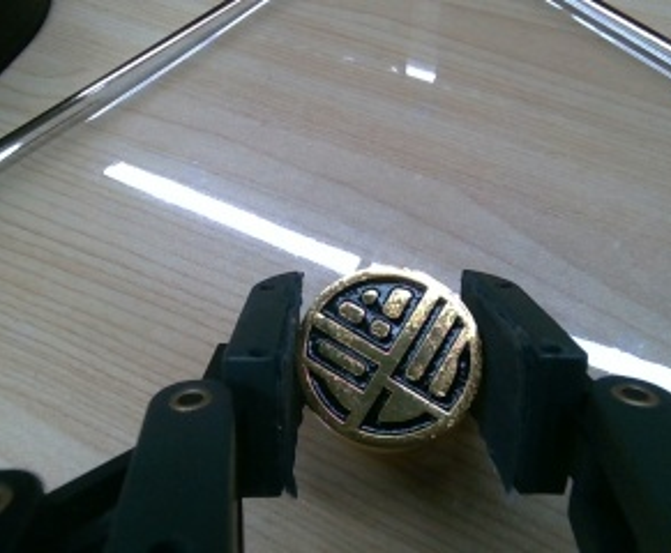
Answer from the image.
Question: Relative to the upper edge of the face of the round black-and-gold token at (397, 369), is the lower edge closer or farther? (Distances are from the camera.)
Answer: closer

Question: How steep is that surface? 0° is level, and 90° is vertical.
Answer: 4°

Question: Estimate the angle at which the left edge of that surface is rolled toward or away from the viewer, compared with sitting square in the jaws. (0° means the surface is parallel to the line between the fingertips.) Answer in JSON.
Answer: {"direction": "away", "degrees": 5}

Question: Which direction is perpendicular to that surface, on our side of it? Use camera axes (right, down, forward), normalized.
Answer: (-0.09, -0.34, -0.94)

